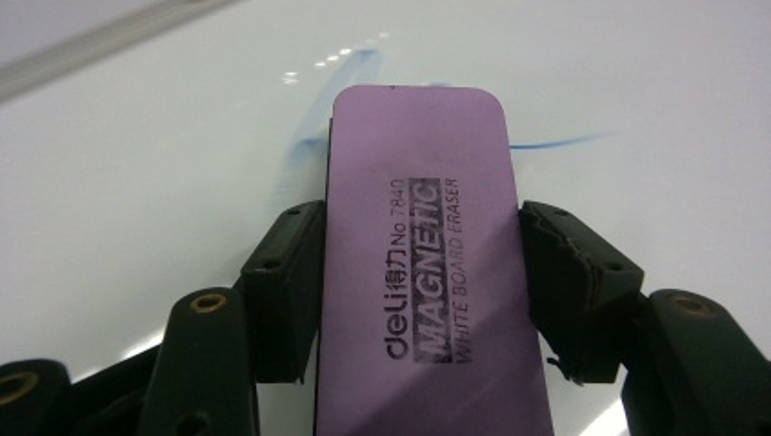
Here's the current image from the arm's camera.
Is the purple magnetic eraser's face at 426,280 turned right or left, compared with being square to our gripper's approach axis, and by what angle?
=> 3 deg right
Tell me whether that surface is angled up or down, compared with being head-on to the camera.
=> up
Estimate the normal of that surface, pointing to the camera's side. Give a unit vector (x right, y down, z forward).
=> (0.04, -0.41, -0.91)
